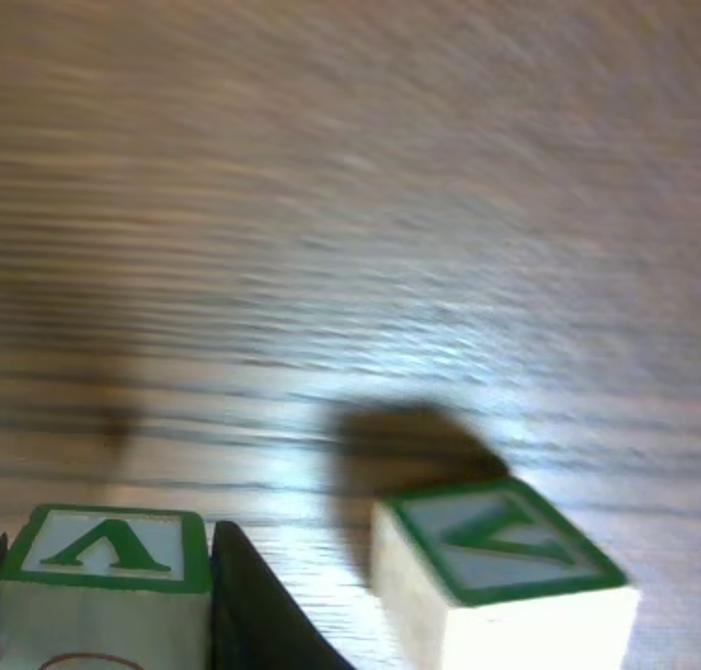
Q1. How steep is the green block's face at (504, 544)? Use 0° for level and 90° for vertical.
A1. 86°.

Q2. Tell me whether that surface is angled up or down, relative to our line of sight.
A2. Up.

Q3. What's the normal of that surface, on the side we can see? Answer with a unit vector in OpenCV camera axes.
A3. x=0.04, y=-0.88, z=-0.47

